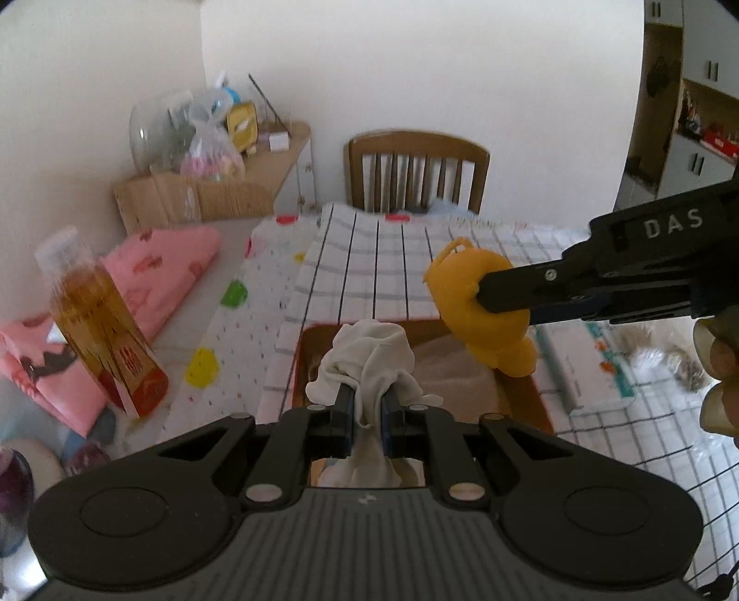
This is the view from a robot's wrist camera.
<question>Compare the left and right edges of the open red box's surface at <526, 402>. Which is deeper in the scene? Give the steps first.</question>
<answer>Normal (right, down, forward): [-0.99, -0.01, -0.13]
Result: Left.</answer>
